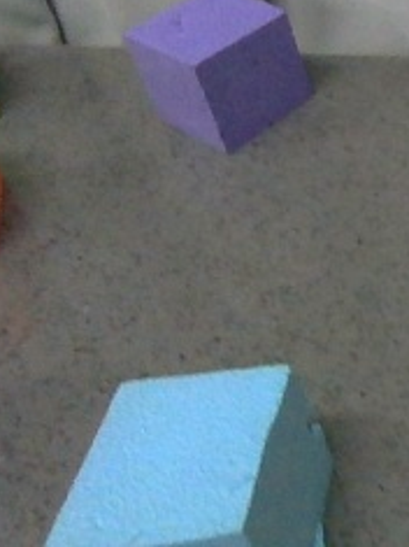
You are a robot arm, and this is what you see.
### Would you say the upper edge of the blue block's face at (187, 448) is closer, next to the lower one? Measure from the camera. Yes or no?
no

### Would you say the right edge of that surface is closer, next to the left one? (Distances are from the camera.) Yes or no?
yes

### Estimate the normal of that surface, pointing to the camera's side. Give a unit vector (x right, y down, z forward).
x=-0.29, y=-0.70, z=-0.65

